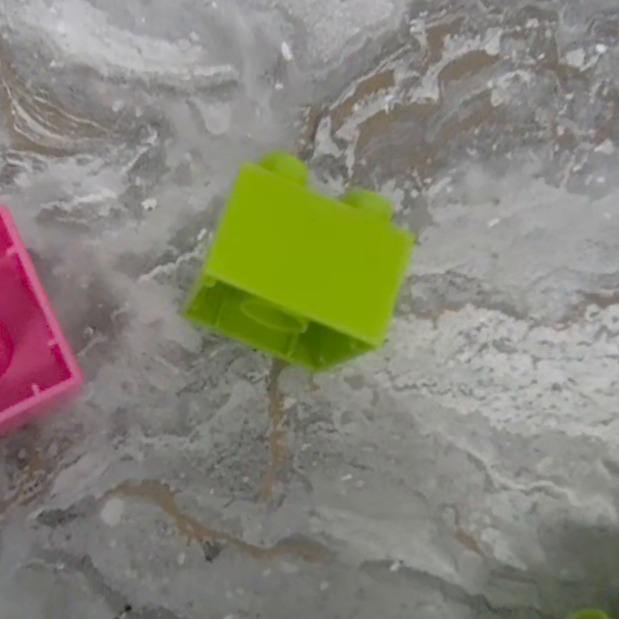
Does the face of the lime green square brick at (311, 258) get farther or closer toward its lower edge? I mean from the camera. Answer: closer
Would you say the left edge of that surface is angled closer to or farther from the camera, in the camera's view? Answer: closer to the camera
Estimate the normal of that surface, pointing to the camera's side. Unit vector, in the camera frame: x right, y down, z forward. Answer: x=0.29, y=-0.22, z=-0.93
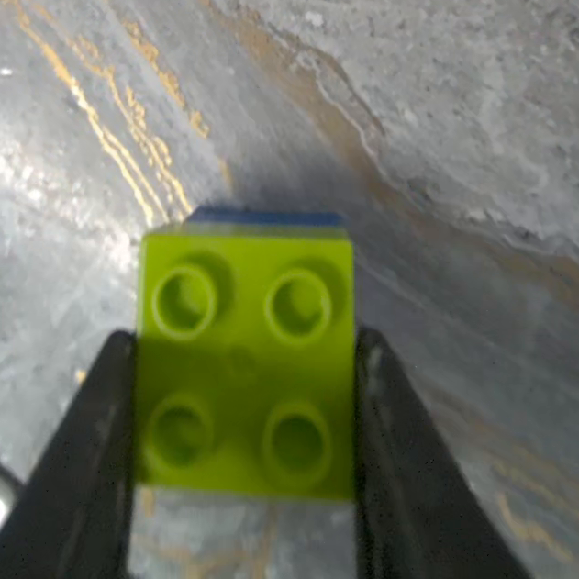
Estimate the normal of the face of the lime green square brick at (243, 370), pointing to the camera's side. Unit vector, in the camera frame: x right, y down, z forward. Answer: x=-0.04, y=0.20, z=-0.98
